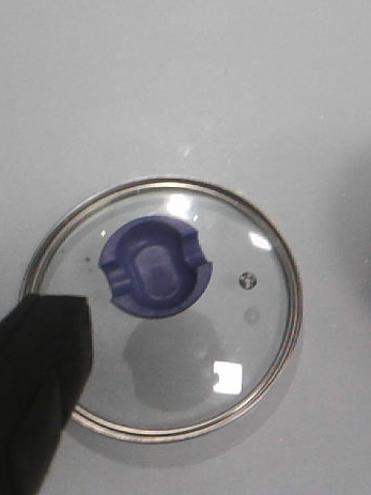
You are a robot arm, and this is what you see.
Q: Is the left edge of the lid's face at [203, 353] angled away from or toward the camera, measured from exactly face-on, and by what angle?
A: away by 1 degree
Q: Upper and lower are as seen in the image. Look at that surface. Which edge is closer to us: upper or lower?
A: lower
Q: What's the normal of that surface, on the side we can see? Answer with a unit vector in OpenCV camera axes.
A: [-0.05, -0.41, -0.91]
